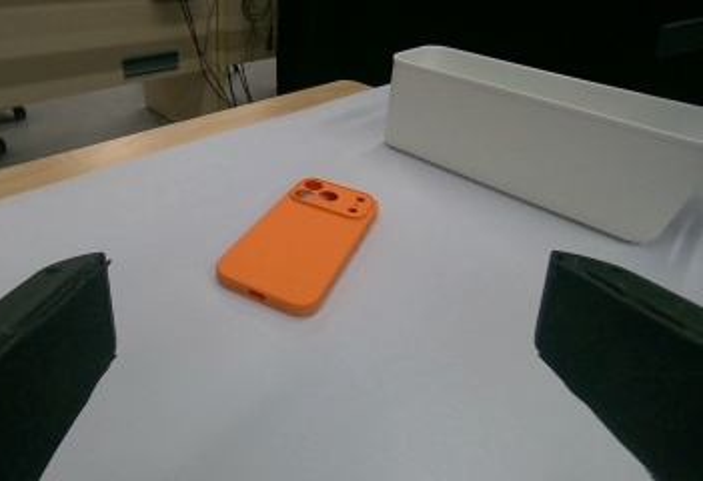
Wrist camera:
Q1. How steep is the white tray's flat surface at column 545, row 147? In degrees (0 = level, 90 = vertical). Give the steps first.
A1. Normal (right, down, forward): (-0.61, 0.43, -0.67)
Up: (0.16, -0.80, -0.59)
Result: 87°.

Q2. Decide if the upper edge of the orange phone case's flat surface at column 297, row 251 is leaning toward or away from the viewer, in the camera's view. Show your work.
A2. Normal (right, down, forward): (0.16, -0.79, -0.60)
Result: Away.

